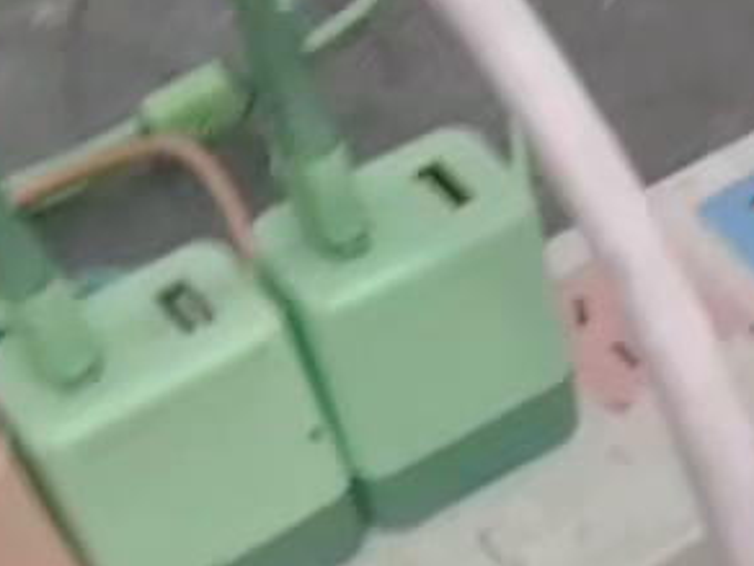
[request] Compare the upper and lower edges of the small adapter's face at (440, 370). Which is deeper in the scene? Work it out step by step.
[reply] Normal (right, down, forward): (0.42, 0.45, -0.79)
Result: Lower.
